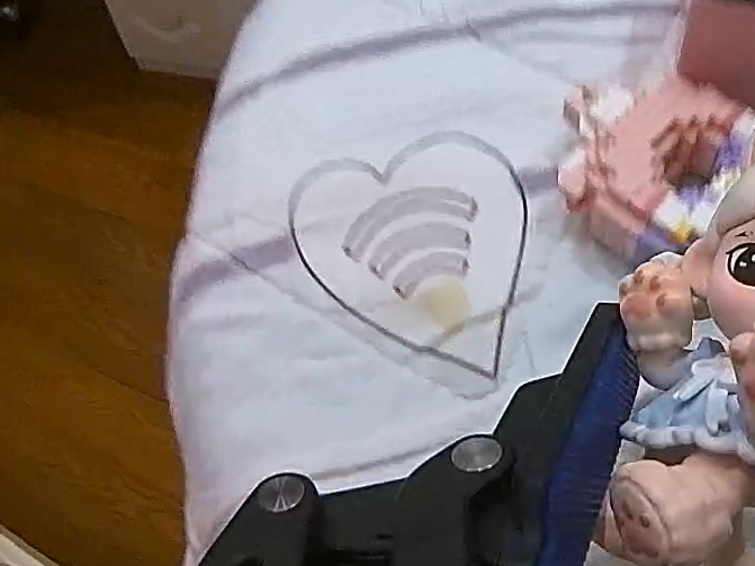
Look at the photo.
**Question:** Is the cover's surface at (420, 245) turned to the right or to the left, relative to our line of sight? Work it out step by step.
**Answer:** Normal (right, down, forward): (-0.22, -0.42, -0.88)
Result: left

